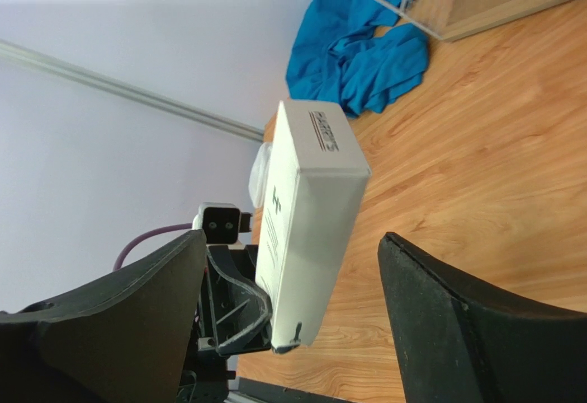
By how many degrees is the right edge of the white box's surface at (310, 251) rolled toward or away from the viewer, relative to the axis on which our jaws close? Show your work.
Normal (right, down, forward): x=0.10, y=0.63, z=-0.77
Line between the fingertips: x=1.00, y=-0.01, z=-0.01
Result: away from the viewer by 6 degrees
